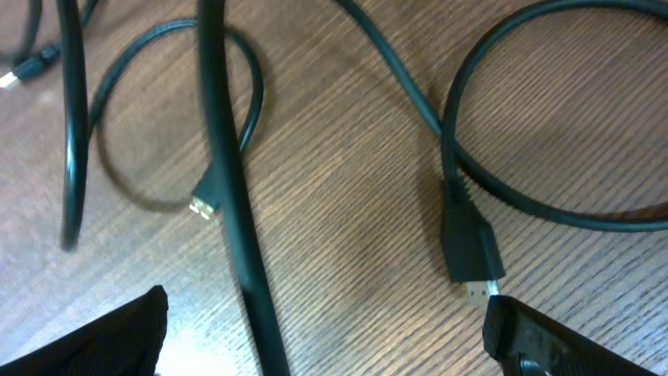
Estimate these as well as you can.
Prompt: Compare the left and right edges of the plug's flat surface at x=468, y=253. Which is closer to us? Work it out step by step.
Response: Normal (right, down, forward): [-0.77, -0.08, -0.64]
Result: right

